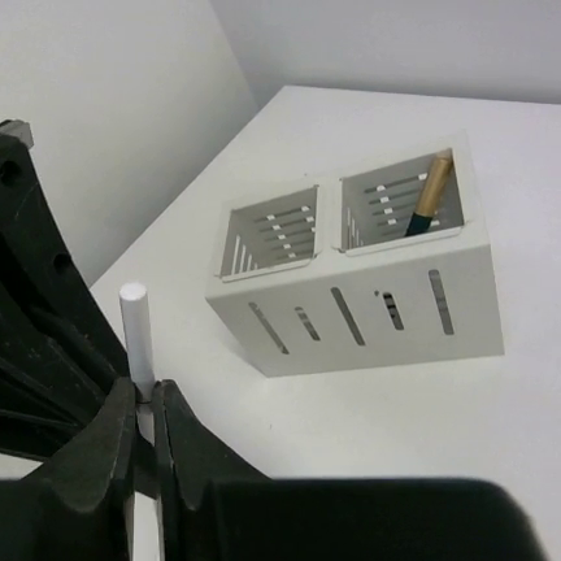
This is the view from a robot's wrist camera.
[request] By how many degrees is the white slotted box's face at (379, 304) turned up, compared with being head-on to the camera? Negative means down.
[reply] -53
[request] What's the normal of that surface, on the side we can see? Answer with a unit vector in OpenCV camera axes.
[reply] [-0.06, 0.77, -0.63]
